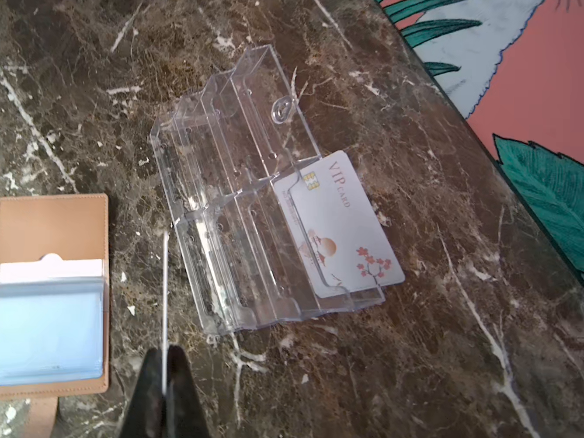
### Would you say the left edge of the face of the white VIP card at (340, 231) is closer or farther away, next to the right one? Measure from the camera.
Farther away

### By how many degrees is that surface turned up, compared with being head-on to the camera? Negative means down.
-4

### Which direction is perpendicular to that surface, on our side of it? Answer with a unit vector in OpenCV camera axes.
x=-0.37, y=0.04, z=-0.93

